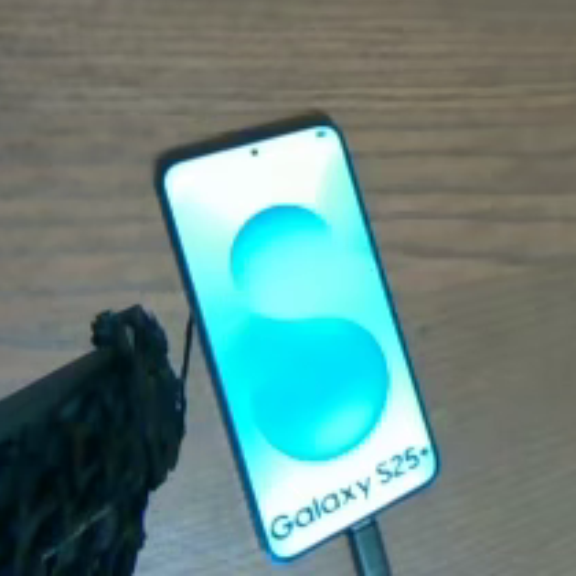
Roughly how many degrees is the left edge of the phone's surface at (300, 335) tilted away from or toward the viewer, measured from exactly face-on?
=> 18° toward the viewer
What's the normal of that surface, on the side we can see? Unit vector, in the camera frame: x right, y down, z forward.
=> [0.29, 0.00, -0.96]
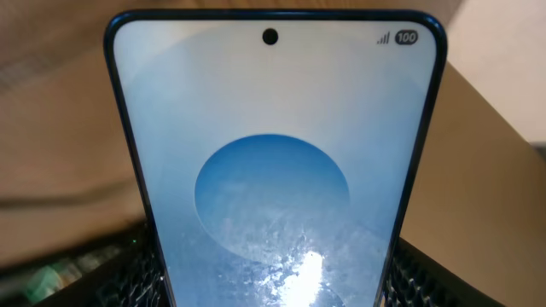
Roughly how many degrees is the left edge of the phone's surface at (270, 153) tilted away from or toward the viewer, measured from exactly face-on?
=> 3° away from the viewer
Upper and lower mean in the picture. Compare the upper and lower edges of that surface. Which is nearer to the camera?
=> the upper edge
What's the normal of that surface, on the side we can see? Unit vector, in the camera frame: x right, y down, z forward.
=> [-0.04, 0.42, -0.91]
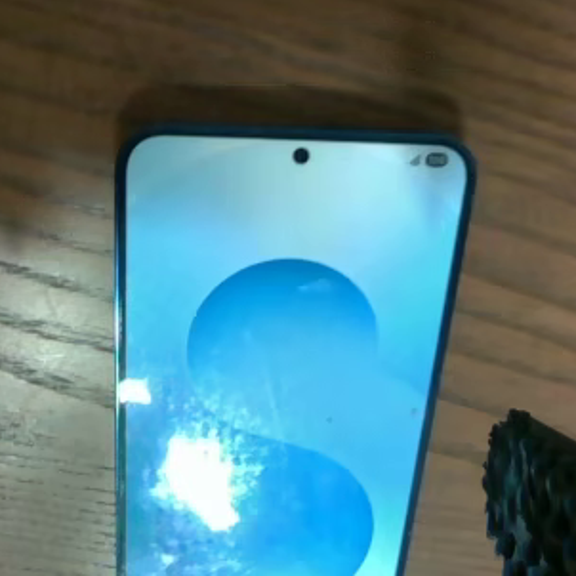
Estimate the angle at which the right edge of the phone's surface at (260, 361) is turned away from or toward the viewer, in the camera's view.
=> 8° away from the viewer
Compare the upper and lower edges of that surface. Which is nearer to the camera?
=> the upper edge
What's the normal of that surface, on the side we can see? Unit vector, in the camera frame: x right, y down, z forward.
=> [0.16, 0.40, -0.90]
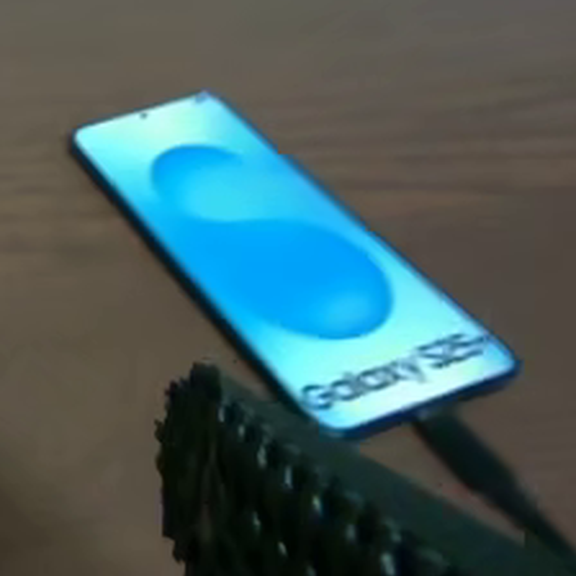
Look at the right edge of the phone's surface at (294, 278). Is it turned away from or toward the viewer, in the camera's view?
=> away from the viewer
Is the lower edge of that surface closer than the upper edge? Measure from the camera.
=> yes
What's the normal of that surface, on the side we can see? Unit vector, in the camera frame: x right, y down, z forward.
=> [0.27, -0.65, -0.71]
